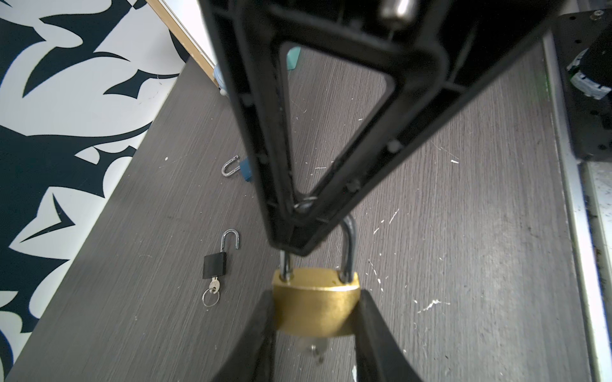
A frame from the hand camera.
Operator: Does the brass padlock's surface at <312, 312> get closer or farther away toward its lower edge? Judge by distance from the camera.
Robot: Farther away
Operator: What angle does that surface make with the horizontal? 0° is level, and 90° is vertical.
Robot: 43°
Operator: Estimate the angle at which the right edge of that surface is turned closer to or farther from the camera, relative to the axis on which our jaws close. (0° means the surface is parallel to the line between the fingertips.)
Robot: 3° closer
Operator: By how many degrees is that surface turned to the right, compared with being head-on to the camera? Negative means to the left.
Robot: -4
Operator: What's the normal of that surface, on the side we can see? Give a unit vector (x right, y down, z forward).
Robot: (-0.08, 0.32, -0.95)
